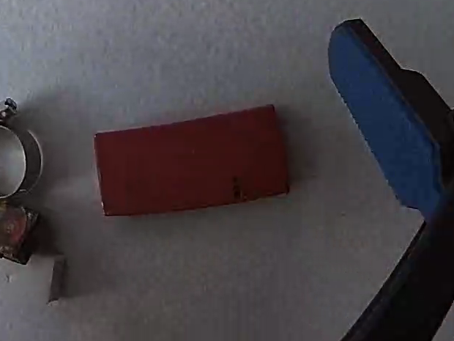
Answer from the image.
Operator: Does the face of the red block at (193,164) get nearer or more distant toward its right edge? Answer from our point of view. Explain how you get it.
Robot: Normal (right, down, forward): x=-0.16, y=0.10, z=-0.98
Result: Nearer.
